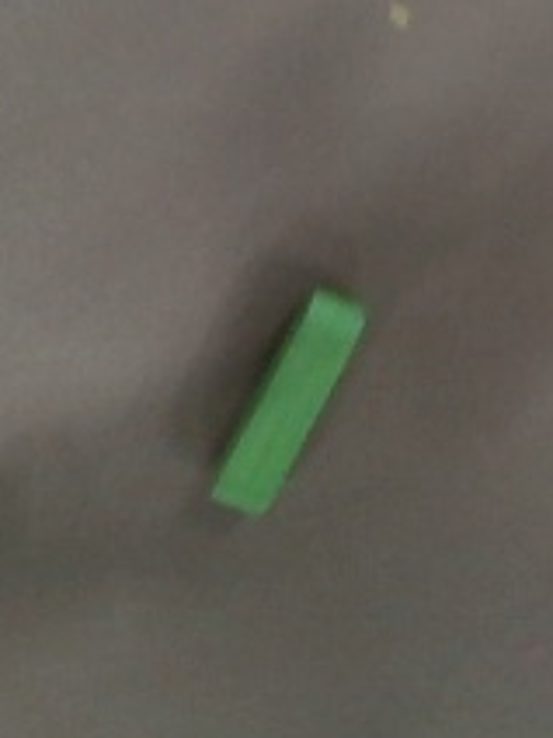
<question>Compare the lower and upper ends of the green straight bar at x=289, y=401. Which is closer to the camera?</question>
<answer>The upper end.</answer>
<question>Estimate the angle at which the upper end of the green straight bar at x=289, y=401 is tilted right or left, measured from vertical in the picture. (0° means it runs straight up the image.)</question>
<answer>Right by 27 degrees.</answer>
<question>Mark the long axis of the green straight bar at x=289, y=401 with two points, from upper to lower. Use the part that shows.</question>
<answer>x=344, y=295 and x=232, y=512</answer>
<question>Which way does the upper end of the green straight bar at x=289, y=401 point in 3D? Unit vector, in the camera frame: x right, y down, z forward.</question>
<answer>x=0.42, y=-0.83, z=-0.35</answer>
